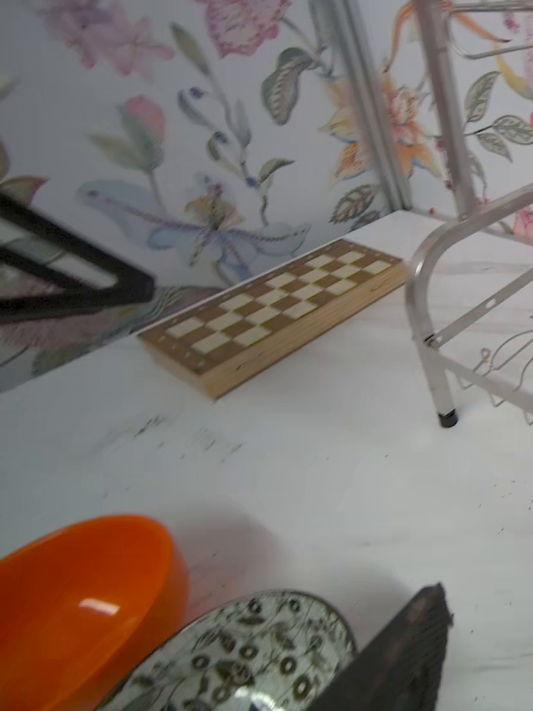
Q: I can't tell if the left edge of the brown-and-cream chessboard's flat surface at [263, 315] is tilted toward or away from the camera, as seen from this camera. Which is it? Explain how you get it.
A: Normal (right, down, forward): x=-0.39, y=-0.78, z=-0.50
Result: Away from the camera
